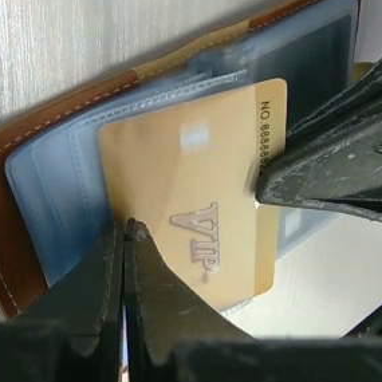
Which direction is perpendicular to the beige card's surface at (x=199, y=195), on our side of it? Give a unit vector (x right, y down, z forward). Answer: (0.51, 0.43, -0.74)
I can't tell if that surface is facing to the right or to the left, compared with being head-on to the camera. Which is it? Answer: Right.
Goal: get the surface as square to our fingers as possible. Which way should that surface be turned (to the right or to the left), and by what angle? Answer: Turn it 27 degrees left.
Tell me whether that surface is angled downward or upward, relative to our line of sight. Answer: Down.
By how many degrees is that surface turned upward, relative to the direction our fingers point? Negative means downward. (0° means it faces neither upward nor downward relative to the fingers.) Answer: 24
